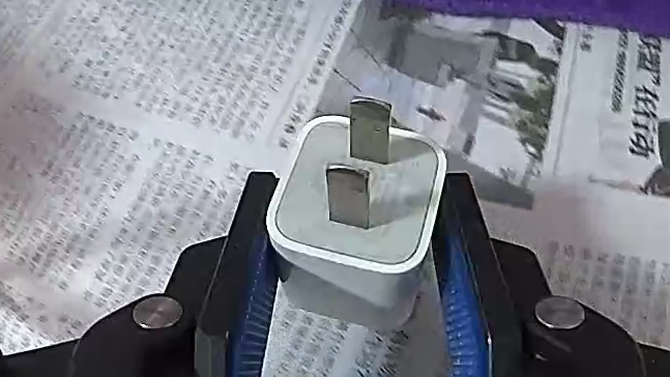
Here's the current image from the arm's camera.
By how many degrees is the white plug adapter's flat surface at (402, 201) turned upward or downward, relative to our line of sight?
Upward by 27°.
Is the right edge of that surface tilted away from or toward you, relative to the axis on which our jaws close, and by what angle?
Away from me by 1°.
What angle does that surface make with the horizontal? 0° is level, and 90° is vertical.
7°.
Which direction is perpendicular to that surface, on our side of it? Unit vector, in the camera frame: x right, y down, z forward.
[-0.02, -0.47, -0.88]
